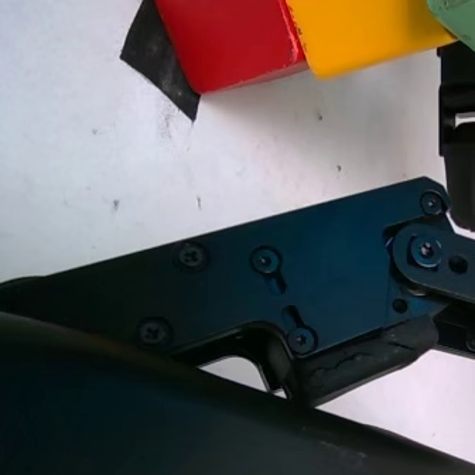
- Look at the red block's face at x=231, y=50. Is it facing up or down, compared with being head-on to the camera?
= Down
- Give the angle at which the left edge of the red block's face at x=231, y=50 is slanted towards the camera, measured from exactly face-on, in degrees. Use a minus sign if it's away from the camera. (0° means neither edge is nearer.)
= -37
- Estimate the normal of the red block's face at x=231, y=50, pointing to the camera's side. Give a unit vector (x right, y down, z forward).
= [-0.58, 0.42, -0.70]
